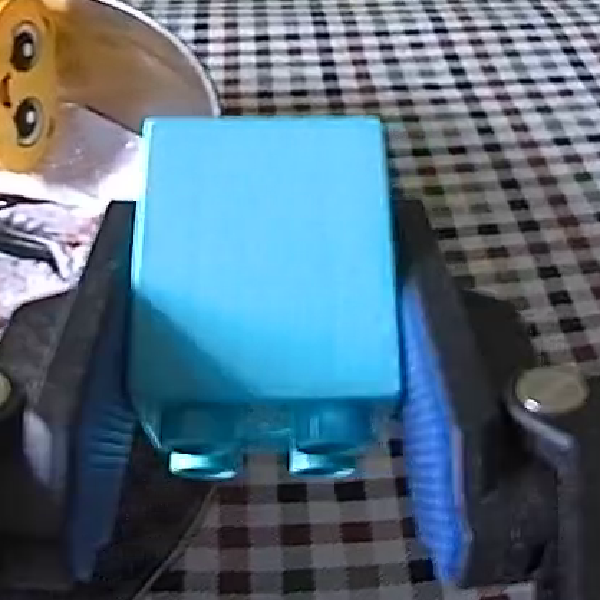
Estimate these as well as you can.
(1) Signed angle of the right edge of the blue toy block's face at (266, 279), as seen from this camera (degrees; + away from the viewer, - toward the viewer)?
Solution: 2
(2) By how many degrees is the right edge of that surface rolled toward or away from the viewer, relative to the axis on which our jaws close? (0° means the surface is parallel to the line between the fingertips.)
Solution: Away by 1°
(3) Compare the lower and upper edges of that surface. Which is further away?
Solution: Upper
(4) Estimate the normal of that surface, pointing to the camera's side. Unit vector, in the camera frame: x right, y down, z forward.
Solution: (0.06, -0.32, -0.94)
